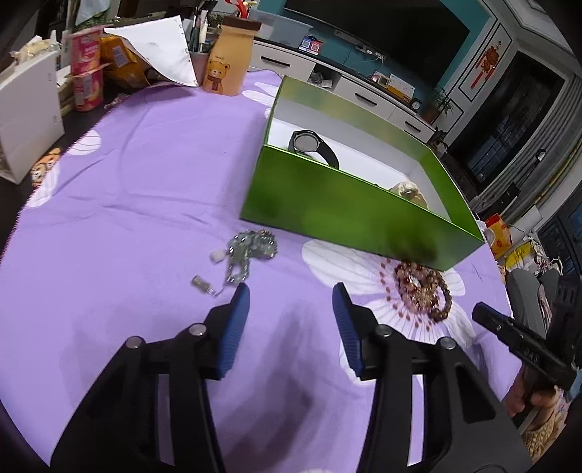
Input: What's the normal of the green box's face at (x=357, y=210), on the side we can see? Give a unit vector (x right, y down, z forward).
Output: (-0.04, 0.81, -0.59)
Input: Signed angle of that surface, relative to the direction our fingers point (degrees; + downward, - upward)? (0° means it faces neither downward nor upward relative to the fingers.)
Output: 37
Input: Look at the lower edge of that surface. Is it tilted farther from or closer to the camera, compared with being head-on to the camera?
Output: farther from the camera
